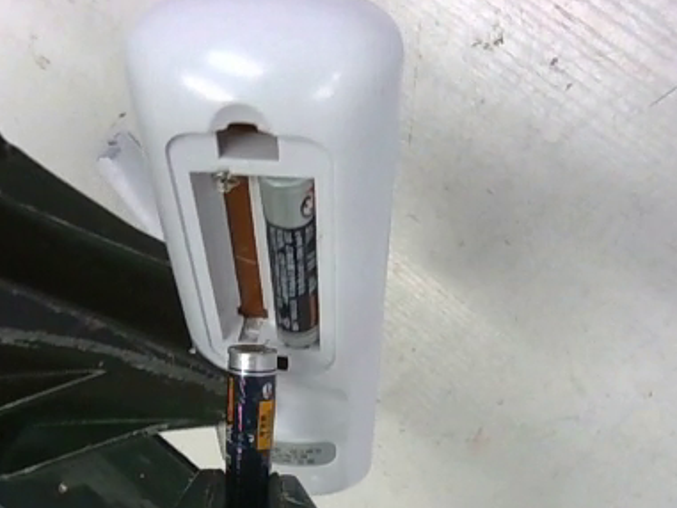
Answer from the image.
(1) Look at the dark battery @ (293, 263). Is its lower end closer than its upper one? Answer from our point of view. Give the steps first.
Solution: Ends: lower (301, 347); upper (284, 175)
Axis, upper to lower (right, down, forward): x=0.03, y=0.75, z=0.66
Result: no
